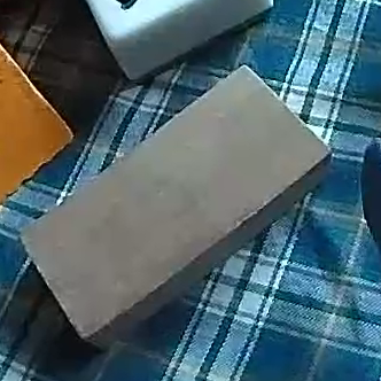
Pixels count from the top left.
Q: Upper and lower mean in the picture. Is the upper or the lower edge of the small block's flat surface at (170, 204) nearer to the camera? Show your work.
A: Normal (right, down, forward): [-0.19, -0.26, -0.95]
Result: The lower edge
